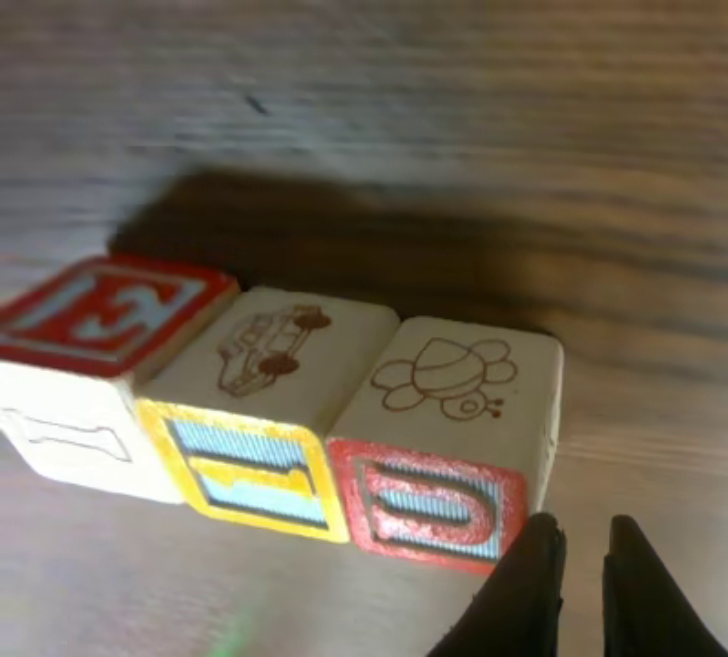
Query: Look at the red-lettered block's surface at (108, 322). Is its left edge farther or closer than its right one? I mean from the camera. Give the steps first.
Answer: Normal (right, down, forward): x=-0.15, y=-0.75, z=-0.65
Result: Farther.
